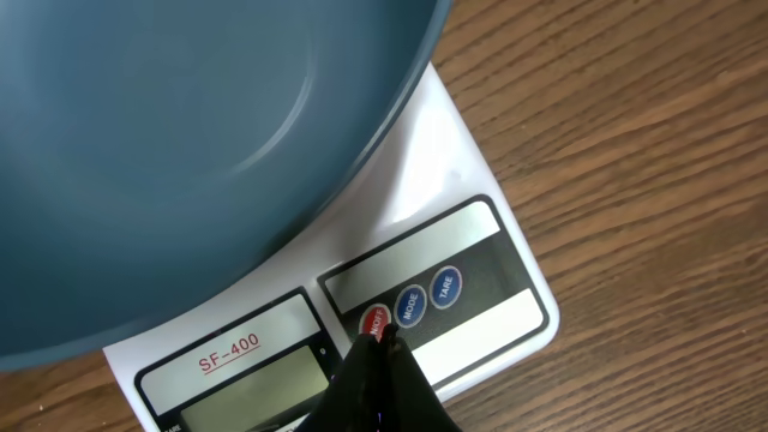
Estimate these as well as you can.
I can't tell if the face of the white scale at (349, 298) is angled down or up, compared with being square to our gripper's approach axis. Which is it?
up
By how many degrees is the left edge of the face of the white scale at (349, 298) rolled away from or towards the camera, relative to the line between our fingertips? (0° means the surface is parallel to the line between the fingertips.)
towards by 3°
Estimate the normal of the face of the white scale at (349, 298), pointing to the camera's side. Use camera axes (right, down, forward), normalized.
(0.04, 0.01, -1.00)
